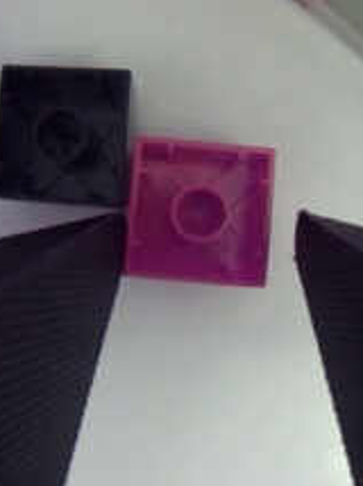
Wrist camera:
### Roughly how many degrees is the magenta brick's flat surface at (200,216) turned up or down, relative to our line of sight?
1° down.

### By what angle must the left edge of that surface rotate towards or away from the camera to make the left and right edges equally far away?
Turn it 1° towards the camera.

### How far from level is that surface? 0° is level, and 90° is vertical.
4°.

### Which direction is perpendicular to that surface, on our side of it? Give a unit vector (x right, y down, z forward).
(-0.06, 0.06, -1.00)

